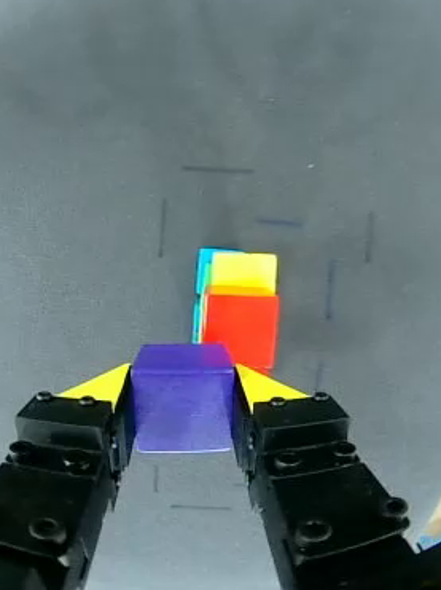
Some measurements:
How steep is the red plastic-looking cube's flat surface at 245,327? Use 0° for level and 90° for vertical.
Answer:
4°
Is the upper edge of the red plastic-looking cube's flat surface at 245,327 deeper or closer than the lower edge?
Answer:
closer
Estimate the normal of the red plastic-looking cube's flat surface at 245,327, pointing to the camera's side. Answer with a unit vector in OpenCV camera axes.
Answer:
(0.04, 0.20, -0.98)
